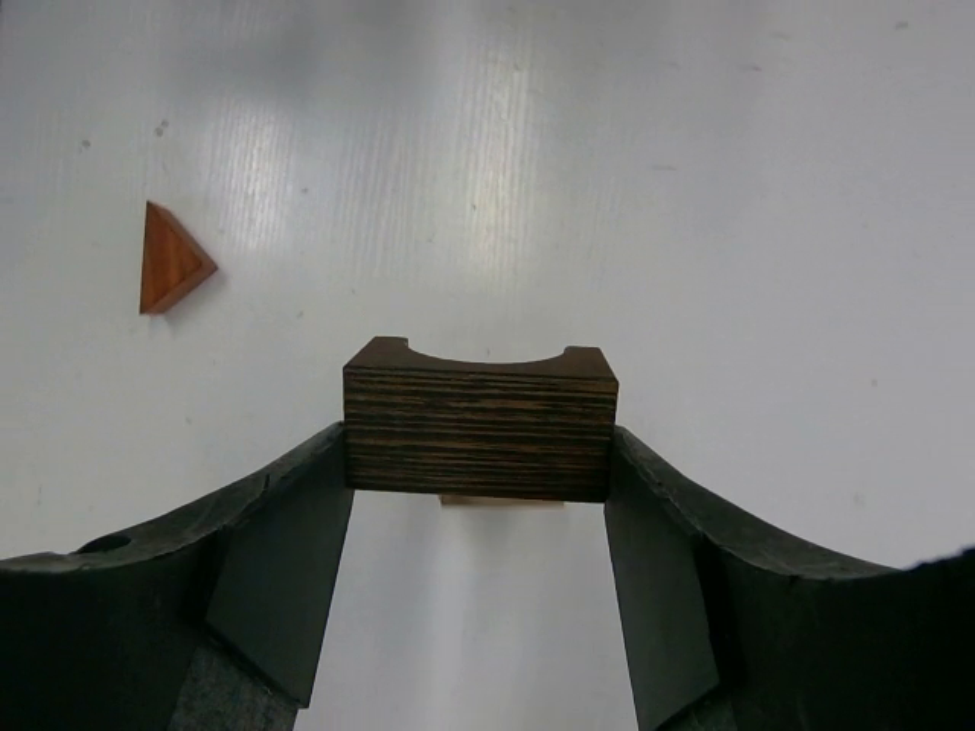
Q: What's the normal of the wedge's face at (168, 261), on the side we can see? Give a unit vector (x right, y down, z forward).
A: x=0.14, y=0.07, z=-0.99
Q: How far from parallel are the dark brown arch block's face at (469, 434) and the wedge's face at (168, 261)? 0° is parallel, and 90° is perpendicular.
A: 15 deg
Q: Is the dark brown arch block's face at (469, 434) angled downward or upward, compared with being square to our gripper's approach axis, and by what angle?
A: 36 deg upward
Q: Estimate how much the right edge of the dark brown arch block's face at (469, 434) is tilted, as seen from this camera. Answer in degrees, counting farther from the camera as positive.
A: -5
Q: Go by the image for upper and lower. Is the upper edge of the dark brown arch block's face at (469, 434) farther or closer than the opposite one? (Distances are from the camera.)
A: closer
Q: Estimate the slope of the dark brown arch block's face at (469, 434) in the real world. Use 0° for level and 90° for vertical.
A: 14 deg
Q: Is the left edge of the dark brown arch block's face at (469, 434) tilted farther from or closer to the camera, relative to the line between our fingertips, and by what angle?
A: 1 deg farther from the camera
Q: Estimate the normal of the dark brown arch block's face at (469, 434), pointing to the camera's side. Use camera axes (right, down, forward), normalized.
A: x=-0.05, y=0.25, z=-0.97
